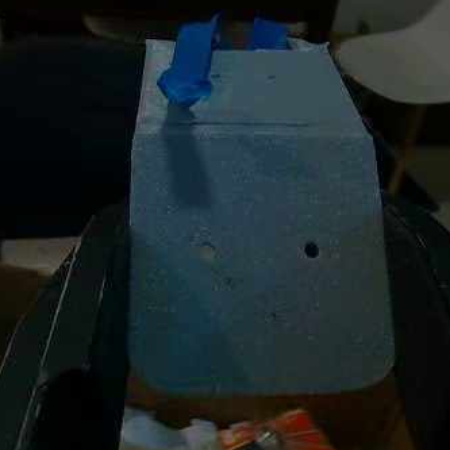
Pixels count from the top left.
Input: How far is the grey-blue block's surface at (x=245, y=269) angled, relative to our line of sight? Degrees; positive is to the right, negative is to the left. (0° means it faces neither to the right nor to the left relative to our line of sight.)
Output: 7
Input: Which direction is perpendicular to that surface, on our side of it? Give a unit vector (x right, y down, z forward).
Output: (0.09, 0.07, -0.99)
